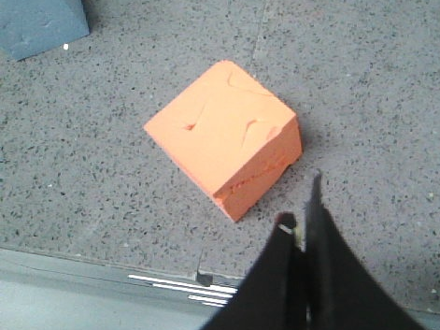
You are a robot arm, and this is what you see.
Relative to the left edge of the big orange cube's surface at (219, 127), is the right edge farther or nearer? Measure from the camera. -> nearer
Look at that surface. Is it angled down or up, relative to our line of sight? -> up
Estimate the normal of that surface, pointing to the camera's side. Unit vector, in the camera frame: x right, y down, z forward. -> x=-0.22, y=-0.37, z=-0.90
